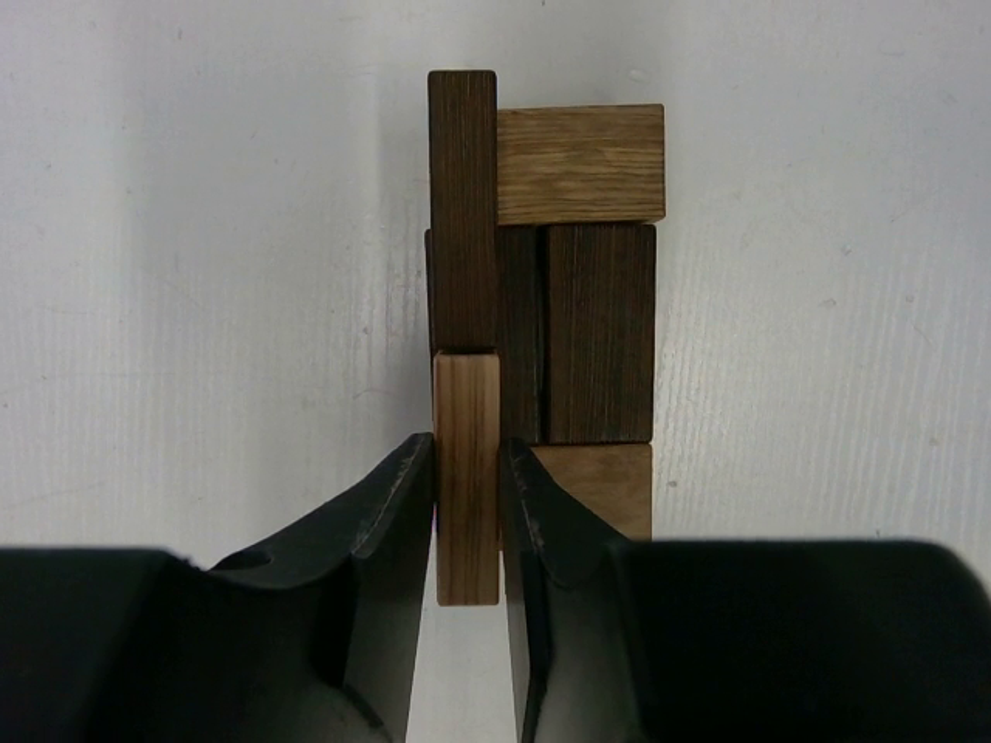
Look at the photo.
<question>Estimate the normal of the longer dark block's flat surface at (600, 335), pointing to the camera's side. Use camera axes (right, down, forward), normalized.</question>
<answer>(0.04, 0.11, -0.99)</answer>
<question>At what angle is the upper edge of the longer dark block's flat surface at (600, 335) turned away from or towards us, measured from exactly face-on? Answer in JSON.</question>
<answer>{"direction": "towards", "degrees": 3}</answer>
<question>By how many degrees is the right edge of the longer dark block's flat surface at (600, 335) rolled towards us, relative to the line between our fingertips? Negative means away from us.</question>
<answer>-2</answer>
